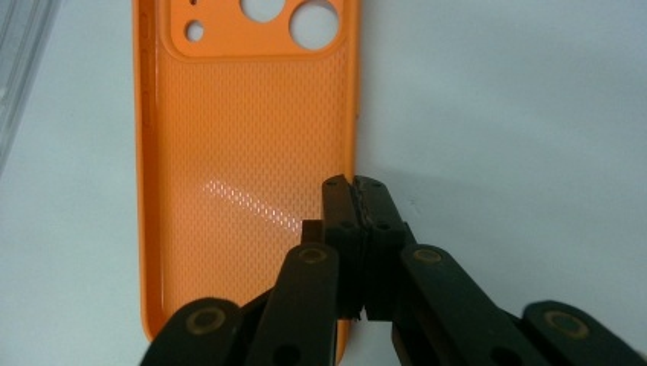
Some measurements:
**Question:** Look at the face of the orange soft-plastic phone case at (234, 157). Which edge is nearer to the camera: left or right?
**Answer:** right

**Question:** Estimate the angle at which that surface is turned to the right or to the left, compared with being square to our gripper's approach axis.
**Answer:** 10 degrees left

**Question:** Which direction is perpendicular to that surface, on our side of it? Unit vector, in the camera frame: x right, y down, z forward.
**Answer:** [-0.17, 0.08, -0.98]

